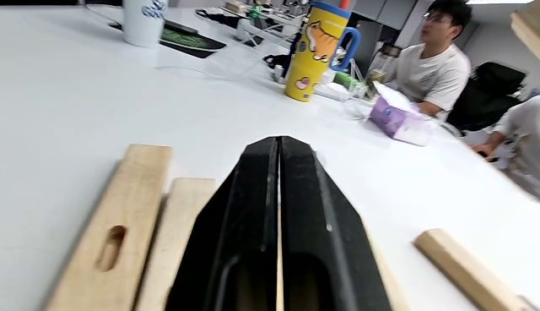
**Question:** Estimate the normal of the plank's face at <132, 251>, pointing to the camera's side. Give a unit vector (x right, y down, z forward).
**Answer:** x=0.31, y=-0.81, z=-0.51

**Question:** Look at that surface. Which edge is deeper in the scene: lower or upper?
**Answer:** The upper edge.

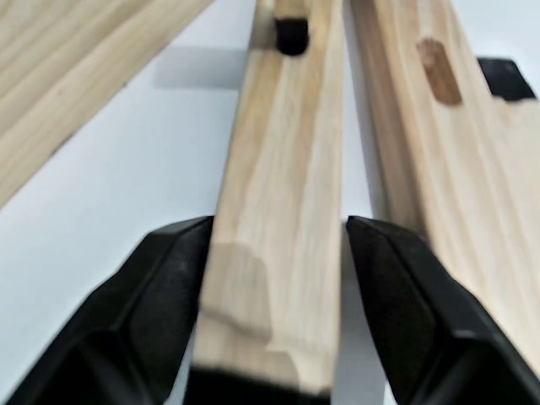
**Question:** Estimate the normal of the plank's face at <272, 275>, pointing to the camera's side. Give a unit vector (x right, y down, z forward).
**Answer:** x=-0.05, y=-0.43, z=-0.90

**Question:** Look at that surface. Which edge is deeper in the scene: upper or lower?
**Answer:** The upper edge.

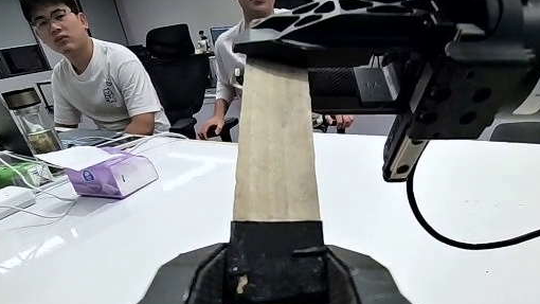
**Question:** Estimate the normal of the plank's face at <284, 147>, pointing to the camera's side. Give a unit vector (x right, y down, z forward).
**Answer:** x=0.06, y=-0.69, z=-0.72

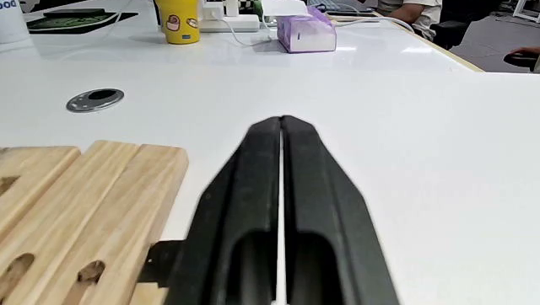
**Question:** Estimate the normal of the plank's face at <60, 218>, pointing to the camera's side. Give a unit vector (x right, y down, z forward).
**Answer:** x=0.05, y=-0.78, z=-0.63

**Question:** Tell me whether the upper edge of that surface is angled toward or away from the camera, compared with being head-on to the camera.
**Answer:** Away from the camera.

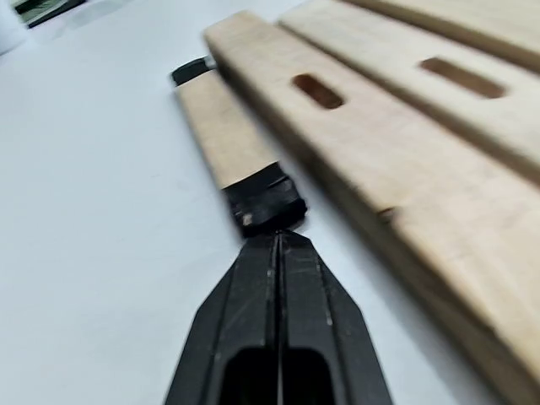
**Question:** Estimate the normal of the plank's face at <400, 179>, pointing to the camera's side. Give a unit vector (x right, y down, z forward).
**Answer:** x=-0.22, y=-0.58, z=-0.79

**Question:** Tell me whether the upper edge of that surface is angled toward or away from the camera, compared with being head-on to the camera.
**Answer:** Away from the camera.

